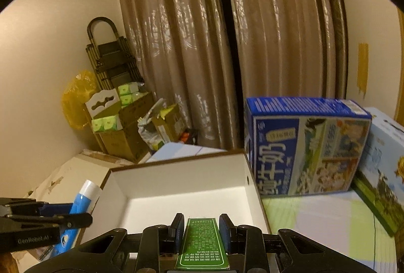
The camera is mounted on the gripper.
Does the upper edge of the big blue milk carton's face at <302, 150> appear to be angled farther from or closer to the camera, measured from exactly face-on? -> closer
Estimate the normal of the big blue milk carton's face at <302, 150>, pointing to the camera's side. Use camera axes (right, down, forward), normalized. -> x=-0.12, y=0.50, z=-0.86
